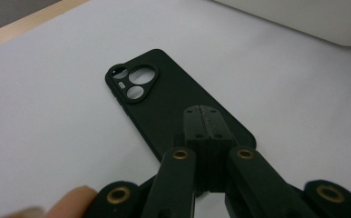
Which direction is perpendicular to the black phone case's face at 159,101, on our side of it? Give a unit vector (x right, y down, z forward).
(-0.08, -0.56, -0.83)

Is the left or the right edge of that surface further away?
Left

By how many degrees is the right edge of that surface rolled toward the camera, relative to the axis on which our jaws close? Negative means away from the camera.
3

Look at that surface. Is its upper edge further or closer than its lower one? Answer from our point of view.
Further

